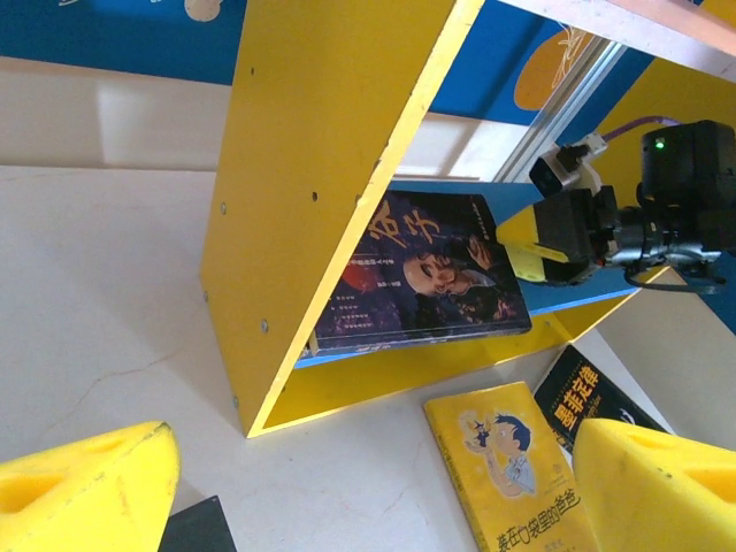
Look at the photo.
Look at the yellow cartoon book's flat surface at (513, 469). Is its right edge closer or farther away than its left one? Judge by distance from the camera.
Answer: Farther away.
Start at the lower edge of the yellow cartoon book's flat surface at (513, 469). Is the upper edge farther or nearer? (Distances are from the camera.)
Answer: Farther.
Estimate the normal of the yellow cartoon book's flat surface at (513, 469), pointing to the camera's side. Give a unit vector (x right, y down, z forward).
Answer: x=0.32, y=-0.61, z=-0.72
